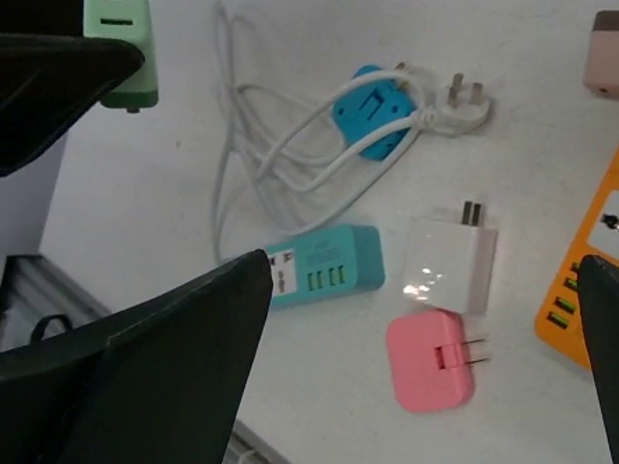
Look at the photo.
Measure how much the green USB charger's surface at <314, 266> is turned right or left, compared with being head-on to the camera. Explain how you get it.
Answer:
Normal (right, down, forward): [-0.72, -0.08, -0.69]
Result: 45 degrees left.
